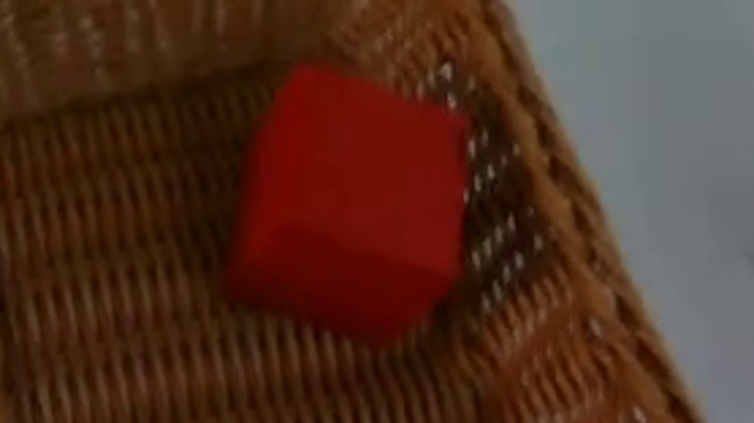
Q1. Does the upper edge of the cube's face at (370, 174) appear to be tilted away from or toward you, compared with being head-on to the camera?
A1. away from me

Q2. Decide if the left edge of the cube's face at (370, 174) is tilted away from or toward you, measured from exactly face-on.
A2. toward me

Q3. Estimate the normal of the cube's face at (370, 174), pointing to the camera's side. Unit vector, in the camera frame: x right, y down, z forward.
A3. x=0.24, y=-0.44, z=-0.86

